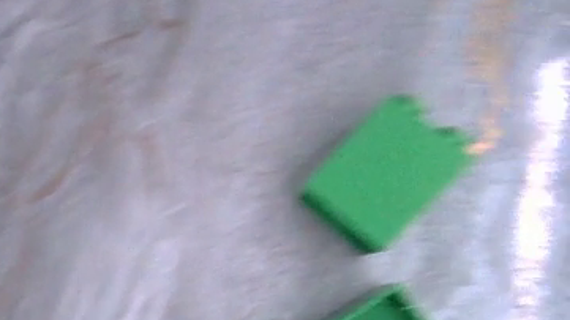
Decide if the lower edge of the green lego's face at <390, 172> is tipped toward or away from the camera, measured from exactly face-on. toward
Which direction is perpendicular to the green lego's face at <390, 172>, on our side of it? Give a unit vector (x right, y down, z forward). (0.04, -0.18, -0.98)
